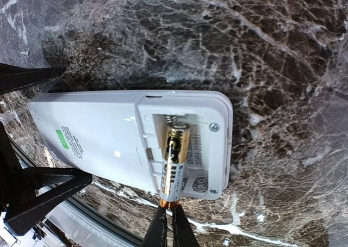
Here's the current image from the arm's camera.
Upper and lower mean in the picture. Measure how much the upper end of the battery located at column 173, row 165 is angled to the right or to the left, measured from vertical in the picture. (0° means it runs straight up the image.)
Right by 7°
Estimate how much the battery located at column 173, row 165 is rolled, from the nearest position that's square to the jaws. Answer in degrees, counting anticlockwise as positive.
-6
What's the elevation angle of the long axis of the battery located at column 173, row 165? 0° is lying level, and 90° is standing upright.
17°
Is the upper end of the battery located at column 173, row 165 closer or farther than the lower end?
Closer
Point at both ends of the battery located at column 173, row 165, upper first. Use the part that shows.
column 178, row 122 and column 168, row 208
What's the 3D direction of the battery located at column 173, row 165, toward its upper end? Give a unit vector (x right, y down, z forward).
x=0.10, y=-0.96, z=-0.28
